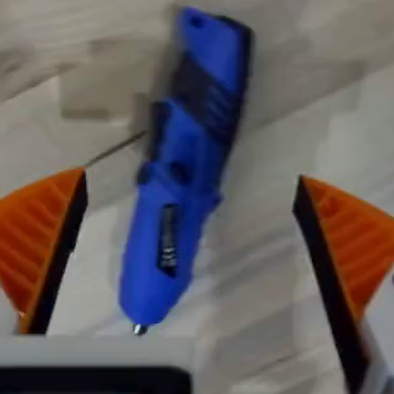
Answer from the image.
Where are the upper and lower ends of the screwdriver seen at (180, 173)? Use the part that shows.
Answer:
(233, 19) and (124, 330)
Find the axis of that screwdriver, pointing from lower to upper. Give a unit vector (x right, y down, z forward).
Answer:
[0.32, -0.88, -0.35]
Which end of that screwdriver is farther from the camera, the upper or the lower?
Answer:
Lower.
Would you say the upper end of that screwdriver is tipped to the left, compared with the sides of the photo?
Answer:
No.
